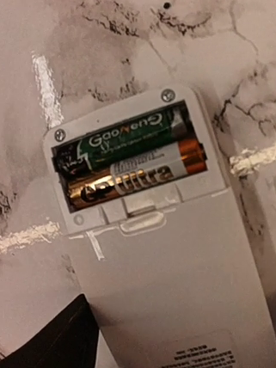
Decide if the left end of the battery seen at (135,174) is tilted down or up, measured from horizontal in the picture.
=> down
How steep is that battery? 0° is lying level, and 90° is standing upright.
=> 0°
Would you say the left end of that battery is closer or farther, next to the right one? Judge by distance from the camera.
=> farther
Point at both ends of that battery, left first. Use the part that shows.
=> (68,199) and (202,148)
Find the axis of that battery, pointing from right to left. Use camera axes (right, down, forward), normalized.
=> x=-0.91, y=0.34, z=0.23
